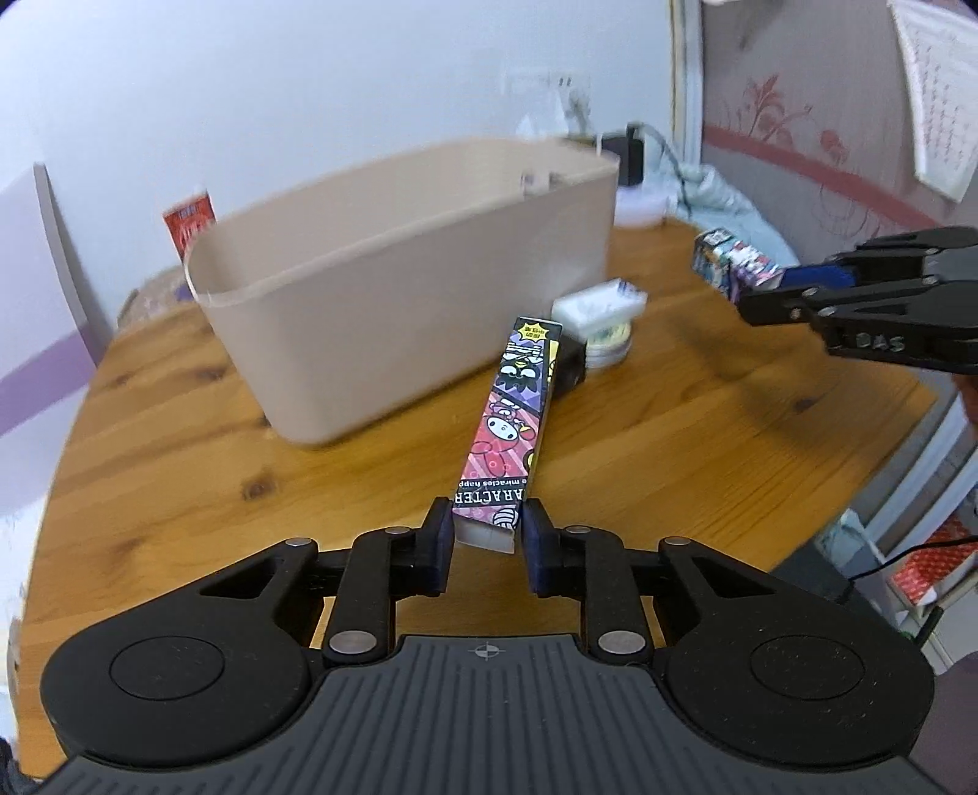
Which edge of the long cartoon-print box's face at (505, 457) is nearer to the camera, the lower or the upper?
lower

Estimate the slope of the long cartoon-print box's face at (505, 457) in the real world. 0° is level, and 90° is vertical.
5 degrees

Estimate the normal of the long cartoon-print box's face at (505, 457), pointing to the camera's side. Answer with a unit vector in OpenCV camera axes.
(-0.01, -0.72, -0.69)

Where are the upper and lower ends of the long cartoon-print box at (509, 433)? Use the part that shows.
(539, 318) and (479, 547)

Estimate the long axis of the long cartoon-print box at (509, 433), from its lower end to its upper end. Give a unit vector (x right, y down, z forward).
(0.22, -0.69, 0.69)

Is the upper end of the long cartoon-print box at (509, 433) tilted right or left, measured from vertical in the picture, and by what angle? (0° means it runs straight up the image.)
right by 15 degrees

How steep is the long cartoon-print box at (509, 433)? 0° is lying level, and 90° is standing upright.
1 degree

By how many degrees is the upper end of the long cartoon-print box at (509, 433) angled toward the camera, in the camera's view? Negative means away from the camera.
-44

